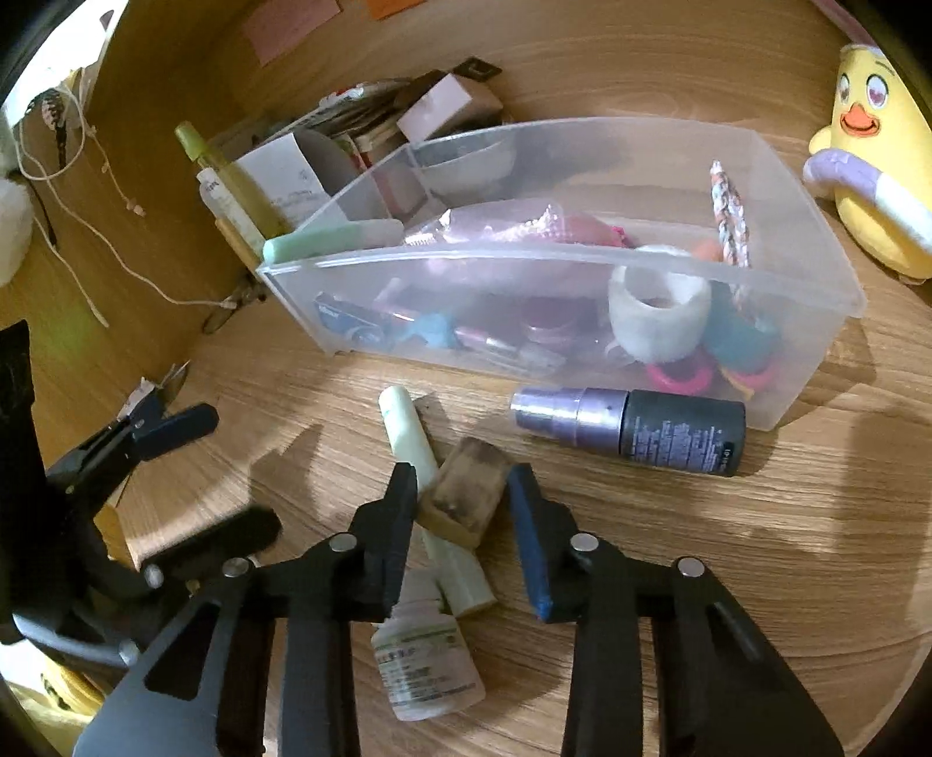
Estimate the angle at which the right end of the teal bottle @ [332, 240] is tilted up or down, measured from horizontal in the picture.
10 degrees up

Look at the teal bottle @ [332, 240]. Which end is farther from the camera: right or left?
right

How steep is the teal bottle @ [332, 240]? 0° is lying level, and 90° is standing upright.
29 degrees

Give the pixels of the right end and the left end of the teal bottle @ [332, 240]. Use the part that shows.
[403, 230] and [262, 255]

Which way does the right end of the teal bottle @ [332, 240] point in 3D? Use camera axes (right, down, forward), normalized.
(0.77, -0.31, 0.56)

